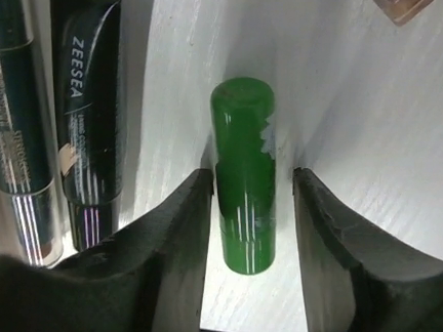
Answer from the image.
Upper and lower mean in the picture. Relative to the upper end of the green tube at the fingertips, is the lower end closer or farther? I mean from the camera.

Farther.

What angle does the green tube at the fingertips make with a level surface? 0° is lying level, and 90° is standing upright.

2 degrees.

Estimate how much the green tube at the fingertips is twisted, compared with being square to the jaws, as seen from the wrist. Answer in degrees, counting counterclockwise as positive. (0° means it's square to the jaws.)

1

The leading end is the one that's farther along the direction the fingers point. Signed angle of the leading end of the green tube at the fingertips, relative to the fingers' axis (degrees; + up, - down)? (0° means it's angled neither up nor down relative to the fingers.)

71

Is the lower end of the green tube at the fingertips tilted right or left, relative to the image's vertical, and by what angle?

2 degrees right.

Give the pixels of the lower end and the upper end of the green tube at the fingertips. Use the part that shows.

(x=249, y=274) and (x=243, y=78)

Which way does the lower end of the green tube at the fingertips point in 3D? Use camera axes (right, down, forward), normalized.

[0.06, 0.80, 0.59]

